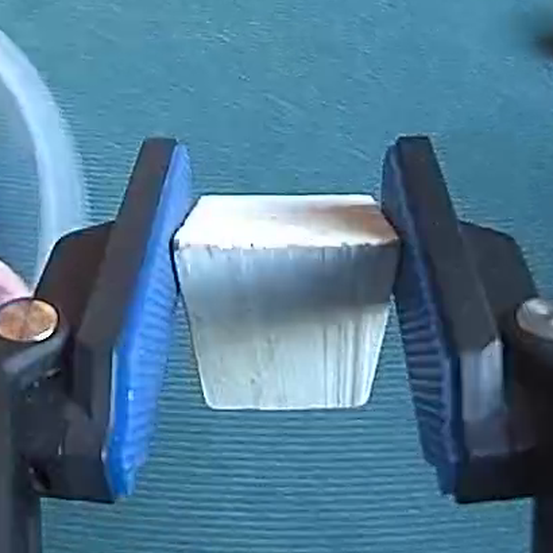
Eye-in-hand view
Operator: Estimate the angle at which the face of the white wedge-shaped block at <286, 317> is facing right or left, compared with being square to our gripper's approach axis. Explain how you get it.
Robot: Normal (right, down, forward): (-0.06, 0.73, -0.68)
Fingers: (0.00, -0.61, 0.79)
Result: left by 3 deg
